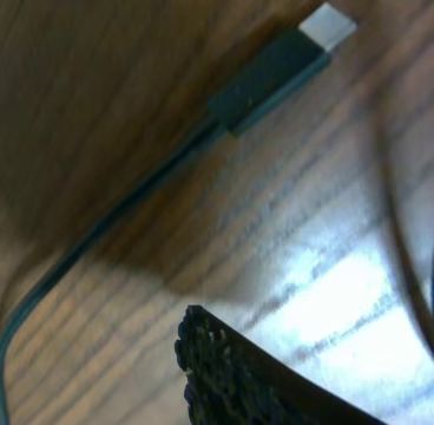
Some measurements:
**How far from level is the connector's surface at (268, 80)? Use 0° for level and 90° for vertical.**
15°

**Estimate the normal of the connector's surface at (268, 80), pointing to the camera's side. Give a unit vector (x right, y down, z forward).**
(-0.09, 0.08, -0.99)

